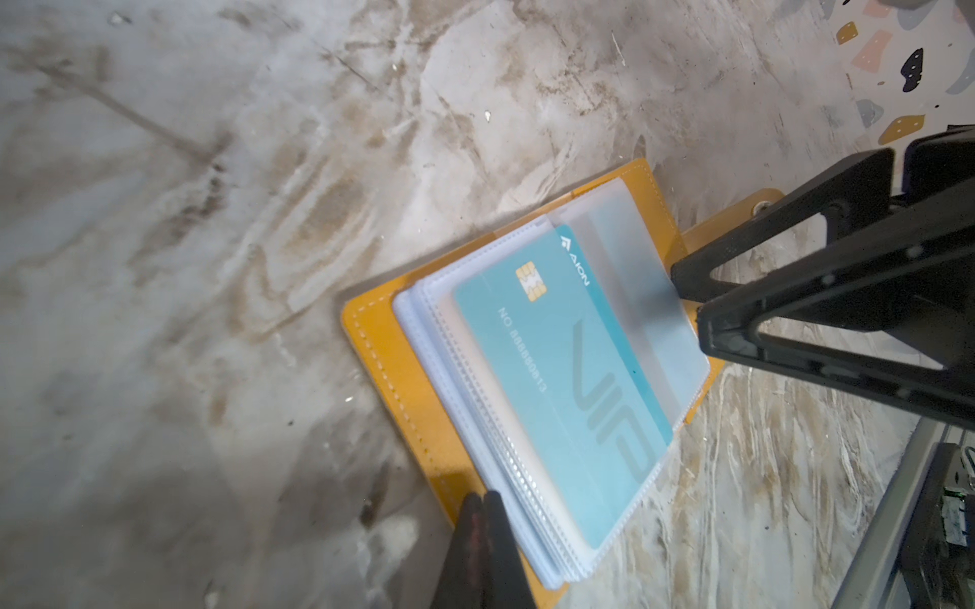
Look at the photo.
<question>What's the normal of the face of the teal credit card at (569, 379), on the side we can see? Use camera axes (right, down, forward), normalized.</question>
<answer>(0.50, -0.24, -0.83)</answer>
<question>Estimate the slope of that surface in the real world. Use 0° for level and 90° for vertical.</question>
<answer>1°</answer>
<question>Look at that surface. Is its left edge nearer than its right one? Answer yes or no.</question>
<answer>yes</answer>
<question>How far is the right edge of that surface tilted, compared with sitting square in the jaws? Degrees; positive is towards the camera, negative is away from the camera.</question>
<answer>-29</answer>
